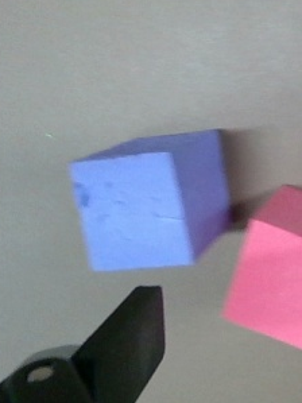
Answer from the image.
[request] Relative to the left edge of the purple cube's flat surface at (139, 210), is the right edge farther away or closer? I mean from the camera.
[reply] closer
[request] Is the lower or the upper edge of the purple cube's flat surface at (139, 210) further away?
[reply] the lower edge
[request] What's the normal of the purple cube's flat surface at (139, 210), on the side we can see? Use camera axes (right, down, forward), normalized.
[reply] (-0.45, 0.31, -0.84)
